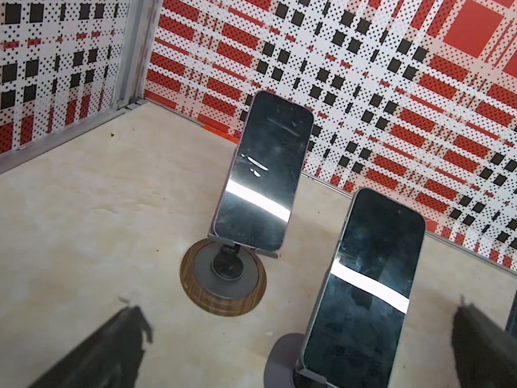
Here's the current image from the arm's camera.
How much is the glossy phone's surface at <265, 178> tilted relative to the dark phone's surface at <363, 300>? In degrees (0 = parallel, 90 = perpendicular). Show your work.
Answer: Normal (right, down, forward): [0.22, -0.03, -0.97]
Other normal: [0.04, -0.20, -0.98]
Result: 14°
